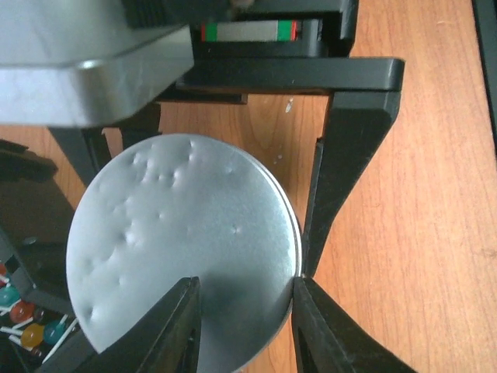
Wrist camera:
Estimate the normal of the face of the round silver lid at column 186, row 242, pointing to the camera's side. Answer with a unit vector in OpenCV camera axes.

x=-0.21, y=-0.17, z=-0.96

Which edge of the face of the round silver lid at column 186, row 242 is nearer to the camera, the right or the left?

the right edge

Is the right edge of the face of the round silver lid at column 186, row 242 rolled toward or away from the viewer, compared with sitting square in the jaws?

toward the viewer

